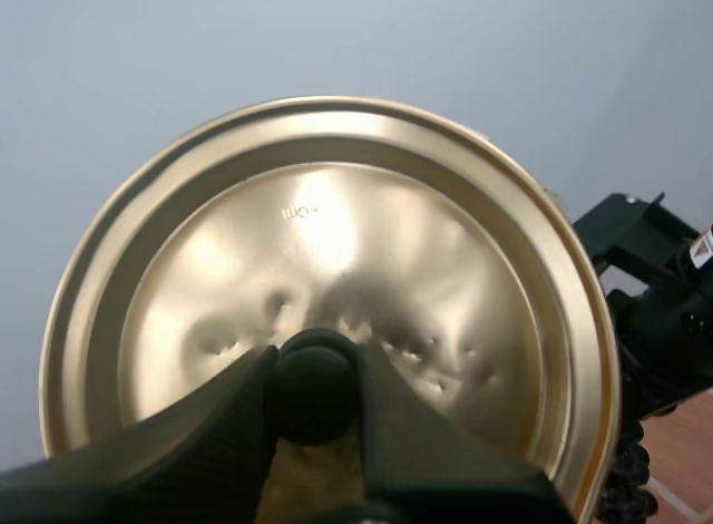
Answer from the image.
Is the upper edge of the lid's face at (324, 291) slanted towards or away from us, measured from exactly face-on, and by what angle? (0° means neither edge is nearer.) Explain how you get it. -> Normal (right, down, forward): (-0.06, -0.06, -1.00)
Result: 0 deg
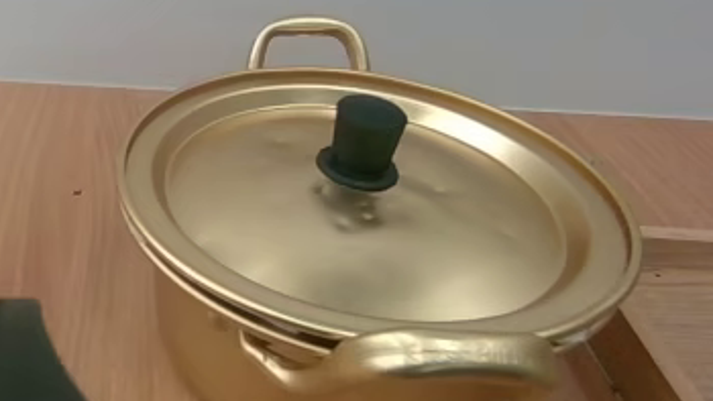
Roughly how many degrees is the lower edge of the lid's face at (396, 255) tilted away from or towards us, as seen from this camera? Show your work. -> Normal (right, down, forward): (0.17, -0.83, -0.54)
Result: 54 deg towards us
